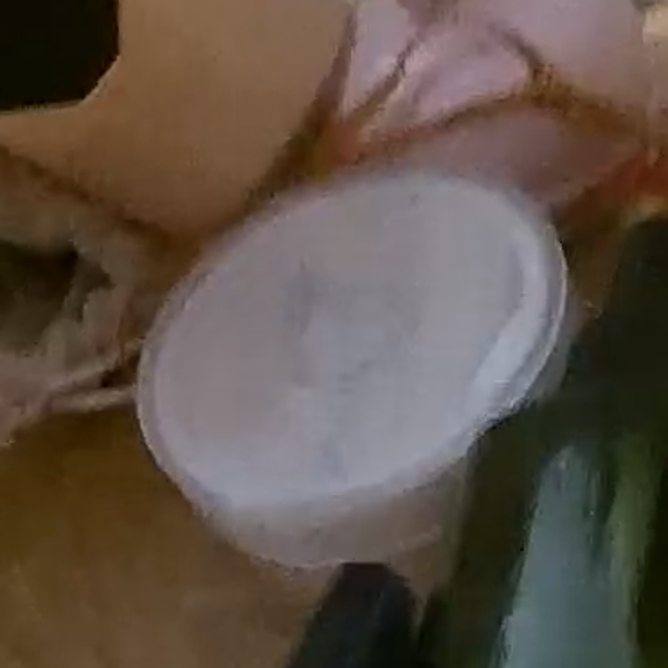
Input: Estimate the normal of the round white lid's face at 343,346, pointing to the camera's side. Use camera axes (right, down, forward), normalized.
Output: (-0.38, -0.65, -0.66)
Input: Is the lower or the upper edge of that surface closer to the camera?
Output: Lower
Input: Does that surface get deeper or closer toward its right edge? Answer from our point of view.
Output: Closer
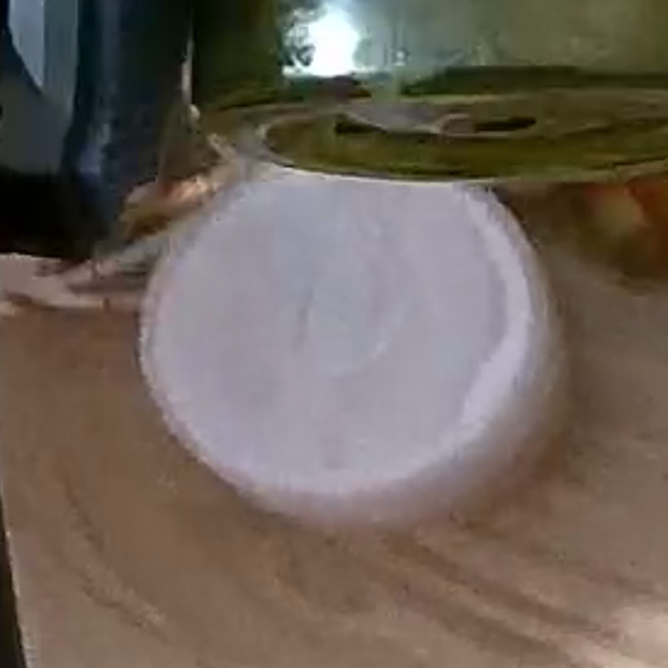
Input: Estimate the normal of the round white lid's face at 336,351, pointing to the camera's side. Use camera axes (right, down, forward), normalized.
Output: (-0.28, -0.33, -0.90)
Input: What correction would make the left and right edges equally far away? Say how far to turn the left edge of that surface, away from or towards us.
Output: Turn it 17° towards us
